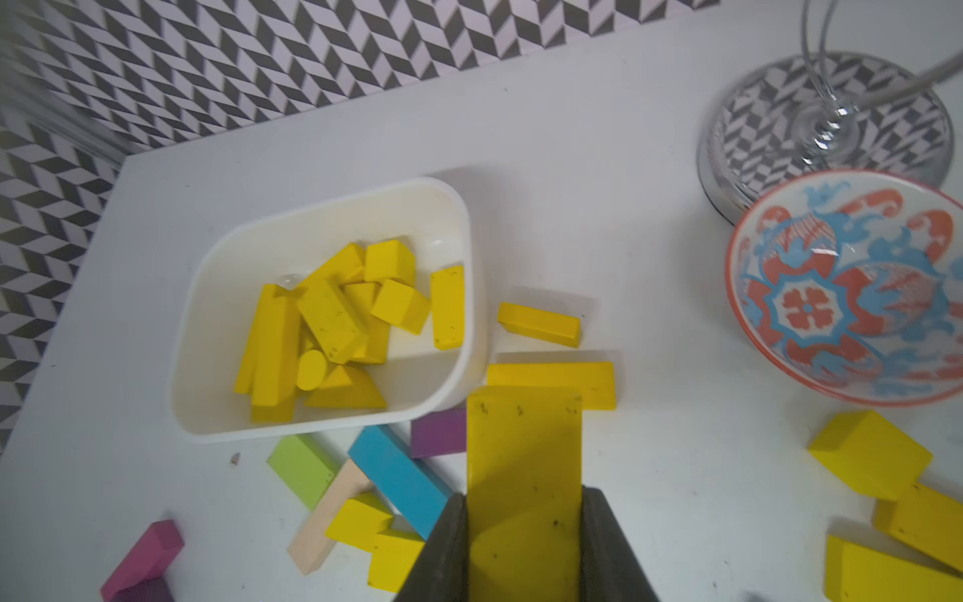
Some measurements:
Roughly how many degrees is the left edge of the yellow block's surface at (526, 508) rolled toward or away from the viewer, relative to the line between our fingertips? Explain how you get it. Normal (right, down, forward): x=-0.07, y=-0.25, z=-0.97
Line between the fingertips: x=1.00, y=0.01, z=-0.07
Result: away by 1°
